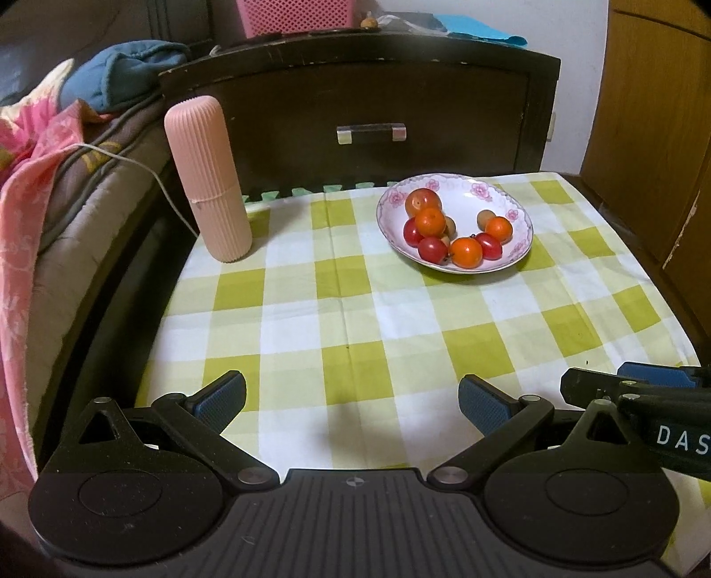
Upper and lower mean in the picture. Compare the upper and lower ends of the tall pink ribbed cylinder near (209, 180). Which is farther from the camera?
Lower
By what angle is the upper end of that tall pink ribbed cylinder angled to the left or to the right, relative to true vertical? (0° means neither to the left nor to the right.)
2 degrees right
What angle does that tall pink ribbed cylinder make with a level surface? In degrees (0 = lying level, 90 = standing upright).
88 degrees
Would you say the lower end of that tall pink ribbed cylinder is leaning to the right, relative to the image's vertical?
Yes
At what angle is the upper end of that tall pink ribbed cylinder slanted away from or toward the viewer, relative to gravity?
0 degrees
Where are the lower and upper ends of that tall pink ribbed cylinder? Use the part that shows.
(237, 260) and (185, 100)
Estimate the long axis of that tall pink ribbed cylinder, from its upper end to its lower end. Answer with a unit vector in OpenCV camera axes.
(0.04, 0.66, 0.75)
